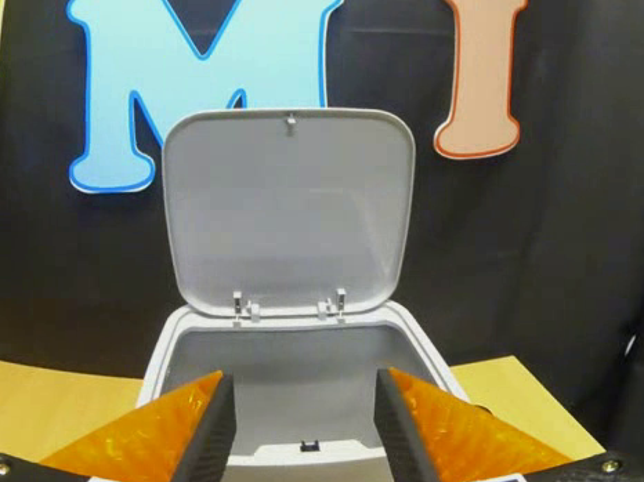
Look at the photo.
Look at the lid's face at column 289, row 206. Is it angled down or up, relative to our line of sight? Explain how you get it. Normal (right, down, forward): x=0.12, y=0.46, z=-0.88
Result: down
